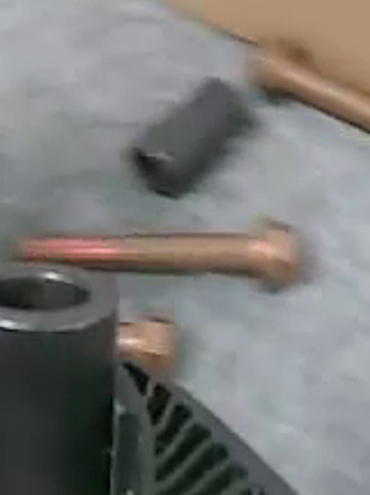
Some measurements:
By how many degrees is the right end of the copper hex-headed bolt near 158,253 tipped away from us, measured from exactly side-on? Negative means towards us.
-1
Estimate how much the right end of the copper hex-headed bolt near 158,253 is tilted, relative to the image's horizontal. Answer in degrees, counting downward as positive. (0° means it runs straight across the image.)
1
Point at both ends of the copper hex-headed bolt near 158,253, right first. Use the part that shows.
302,255 and 17,251
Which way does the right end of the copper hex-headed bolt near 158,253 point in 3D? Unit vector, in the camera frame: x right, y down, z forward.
x=1.00, y=0.01, z=0.00
